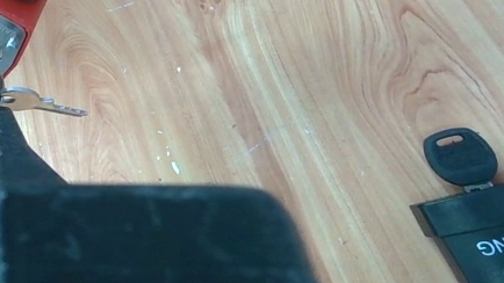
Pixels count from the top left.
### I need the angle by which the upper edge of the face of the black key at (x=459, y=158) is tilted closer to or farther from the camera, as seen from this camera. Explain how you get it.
Normal (right, down, forward): x=-0.09, y=-0.20, z=-0.98
Result: 11 degrees farther

